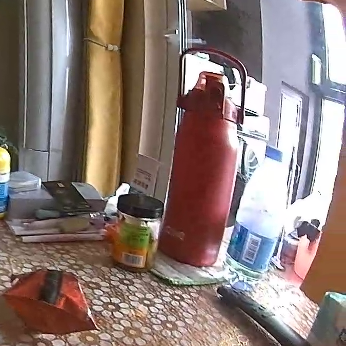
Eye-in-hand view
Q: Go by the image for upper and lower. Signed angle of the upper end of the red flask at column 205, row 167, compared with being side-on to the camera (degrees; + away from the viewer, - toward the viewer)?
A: -2
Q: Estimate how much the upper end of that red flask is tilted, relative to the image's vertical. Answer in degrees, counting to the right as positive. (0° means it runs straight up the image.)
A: 6
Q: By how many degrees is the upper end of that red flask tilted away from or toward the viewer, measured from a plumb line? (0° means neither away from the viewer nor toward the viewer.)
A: 5 degrees away
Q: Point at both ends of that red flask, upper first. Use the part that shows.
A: column 209, row 67 and column 188, row 265
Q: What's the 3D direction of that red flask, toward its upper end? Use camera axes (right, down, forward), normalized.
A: x=0.15, y=-0.99, z=-0.07
